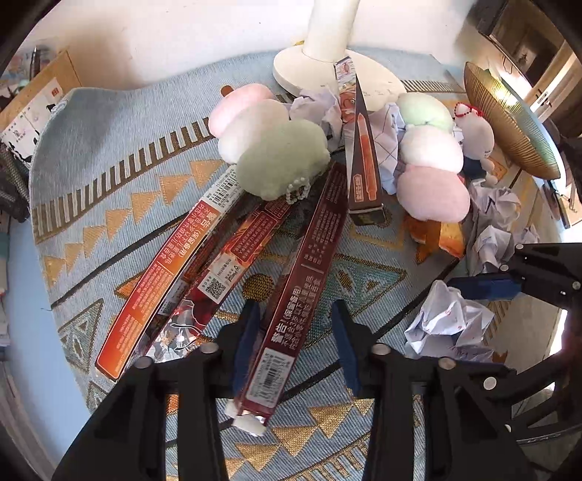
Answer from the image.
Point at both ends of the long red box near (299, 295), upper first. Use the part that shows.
(346, 166) and (248, 421)
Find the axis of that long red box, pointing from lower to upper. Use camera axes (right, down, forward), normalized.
(0.36, -0.83, 0.42)
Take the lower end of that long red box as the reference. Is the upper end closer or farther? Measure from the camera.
farther
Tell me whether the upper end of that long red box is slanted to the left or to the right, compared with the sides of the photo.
to the right
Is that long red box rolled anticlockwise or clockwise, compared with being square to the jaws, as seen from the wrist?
clockwise
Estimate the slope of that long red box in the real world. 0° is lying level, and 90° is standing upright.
5 degrees
